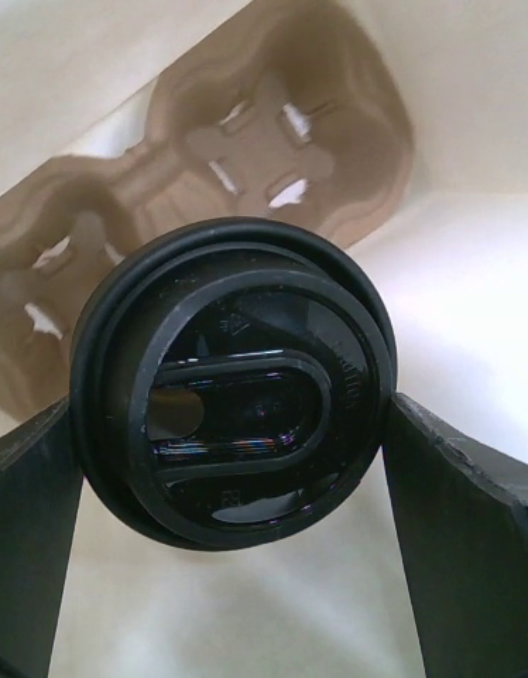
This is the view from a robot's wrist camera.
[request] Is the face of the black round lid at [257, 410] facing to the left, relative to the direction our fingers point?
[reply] nope
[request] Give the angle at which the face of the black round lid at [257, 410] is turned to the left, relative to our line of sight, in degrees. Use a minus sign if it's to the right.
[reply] -14
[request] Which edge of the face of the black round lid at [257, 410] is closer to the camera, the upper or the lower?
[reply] upper
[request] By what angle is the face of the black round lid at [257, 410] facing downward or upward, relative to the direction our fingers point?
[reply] up by 44°
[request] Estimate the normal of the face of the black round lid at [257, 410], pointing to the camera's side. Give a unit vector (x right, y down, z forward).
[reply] (0.25, 0.11, -0.96)
